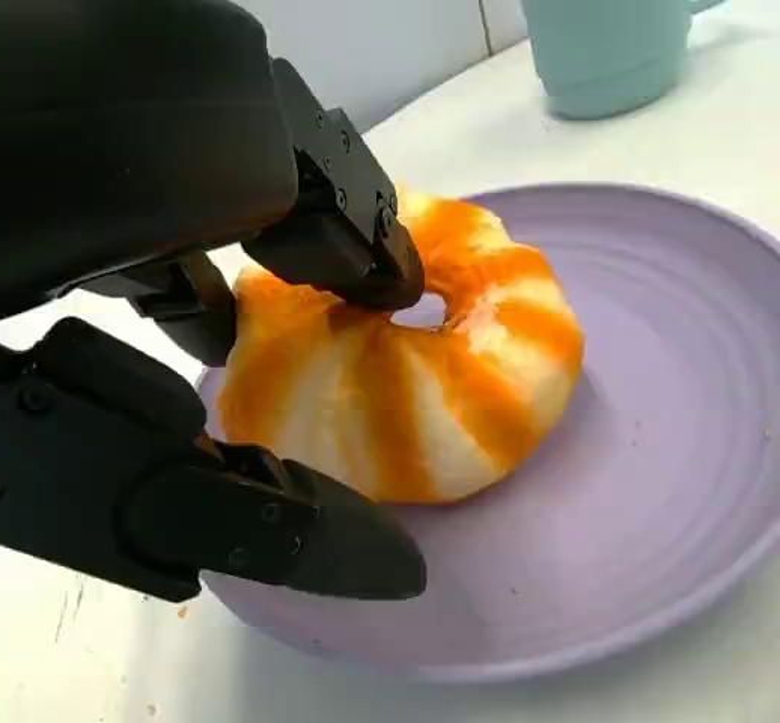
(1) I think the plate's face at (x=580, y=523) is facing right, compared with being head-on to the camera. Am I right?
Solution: No
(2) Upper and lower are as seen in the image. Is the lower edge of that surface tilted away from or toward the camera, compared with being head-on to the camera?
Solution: Toward the camera
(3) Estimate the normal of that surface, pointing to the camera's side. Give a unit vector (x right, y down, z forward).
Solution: [-0.35, -0.72, -0.60]
